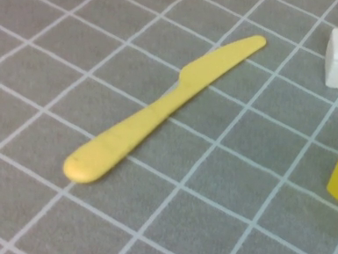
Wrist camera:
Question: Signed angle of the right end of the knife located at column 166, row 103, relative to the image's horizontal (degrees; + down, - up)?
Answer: -39

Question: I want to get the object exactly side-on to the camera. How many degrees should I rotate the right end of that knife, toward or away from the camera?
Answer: turn it toward the camera by 37°

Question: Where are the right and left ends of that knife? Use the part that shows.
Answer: column 258, row 29 and column 70, row 179

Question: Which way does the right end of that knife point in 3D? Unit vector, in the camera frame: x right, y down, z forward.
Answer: [0.63, -0.55, 0.55]

